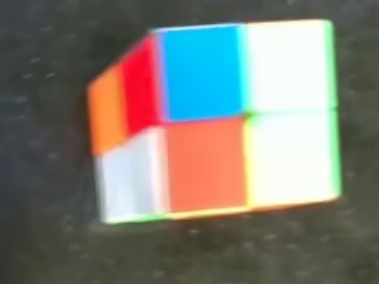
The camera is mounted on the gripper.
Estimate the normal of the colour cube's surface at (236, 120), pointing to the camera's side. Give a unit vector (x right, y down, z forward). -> [0.46, -0.18, -0.87]
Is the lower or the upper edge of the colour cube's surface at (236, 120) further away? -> the upper edge
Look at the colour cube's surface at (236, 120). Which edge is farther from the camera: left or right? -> the right edge
